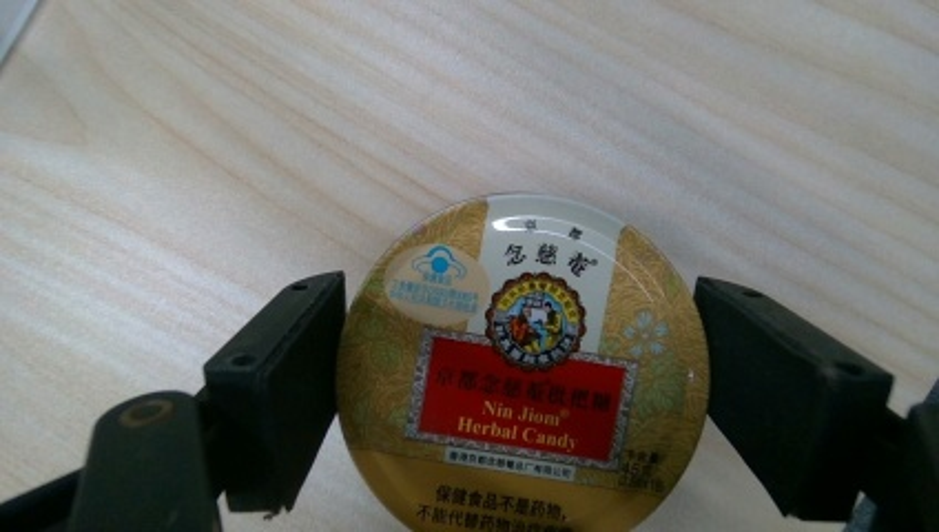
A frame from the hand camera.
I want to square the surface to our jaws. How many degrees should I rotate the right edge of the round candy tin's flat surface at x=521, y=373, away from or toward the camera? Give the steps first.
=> Normal (right, down, forward): x=-0.03, y=0.04, z=-1.00
Line between the fingertips: x=1.00, y=0.01, z=0.01
Result: Turn it 2° away from the camera
